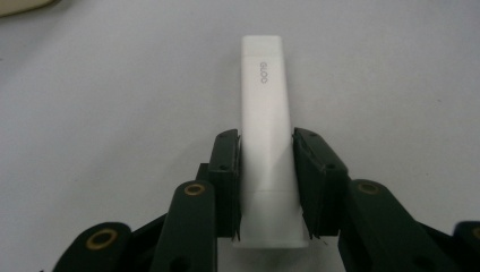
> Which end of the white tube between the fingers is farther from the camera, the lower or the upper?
upper
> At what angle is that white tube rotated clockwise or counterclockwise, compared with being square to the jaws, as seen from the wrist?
0 degrees
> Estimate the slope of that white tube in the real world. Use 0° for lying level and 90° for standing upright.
1 degree
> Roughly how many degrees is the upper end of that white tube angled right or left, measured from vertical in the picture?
left by 2 degrees
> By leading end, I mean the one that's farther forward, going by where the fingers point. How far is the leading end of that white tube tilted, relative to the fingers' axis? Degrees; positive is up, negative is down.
51
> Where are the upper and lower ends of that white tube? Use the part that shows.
(263, 35) and (270, 247)
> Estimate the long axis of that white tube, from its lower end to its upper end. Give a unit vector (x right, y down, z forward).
x=0.01, y=-0.94, z=0.34
